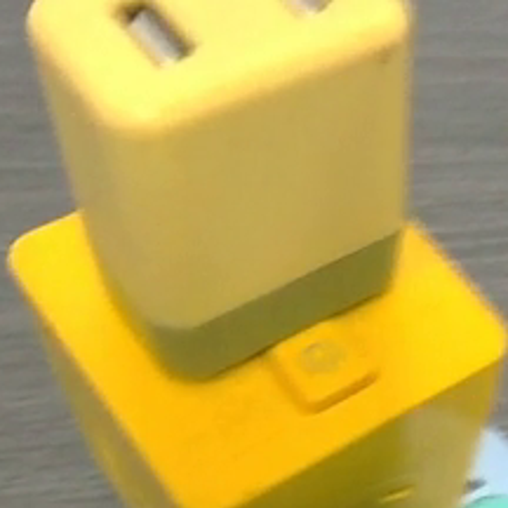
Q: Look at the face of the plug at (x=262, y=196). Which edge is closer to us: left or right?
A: the left edge
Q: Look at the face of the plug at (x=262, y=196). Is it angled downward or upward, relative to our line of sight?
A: downward
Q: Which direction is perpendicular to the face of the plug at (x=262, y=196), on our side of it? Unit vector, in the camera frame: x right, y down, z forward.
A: (0.49, 0.58, -0.65)
